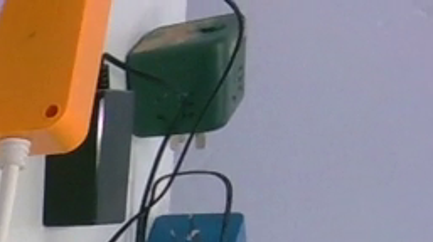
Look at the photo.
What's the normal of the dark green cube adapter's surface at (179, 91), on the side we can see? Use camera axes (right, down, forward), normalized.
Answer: [-0.21, 0.35, -0.91]
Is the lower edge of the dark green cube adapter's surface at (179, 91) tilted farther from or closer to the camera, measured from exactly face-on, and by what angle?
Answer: farther from the camera by 19 degrees
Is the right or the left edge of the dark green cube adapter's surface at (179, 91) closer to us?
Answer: the right edge
